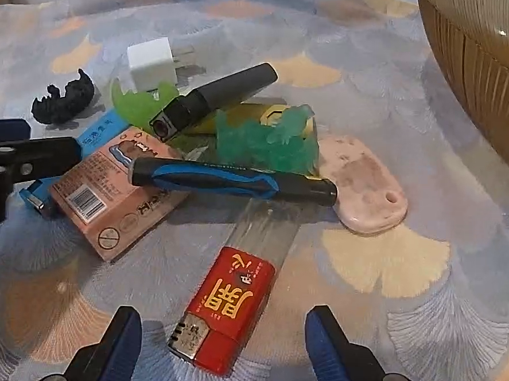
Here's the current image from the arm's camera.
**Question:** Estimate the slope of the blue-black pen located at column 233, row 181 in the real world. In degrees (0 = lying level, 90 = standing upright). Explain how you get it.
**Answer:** Ends: left column 129, row 170; right column 337, row 194
Axis, right to left (right, down, forward): (-0.98, -0.11, -0.16)
Up: (-0.02, -0.65, -0.76)
Result: 13 degrees

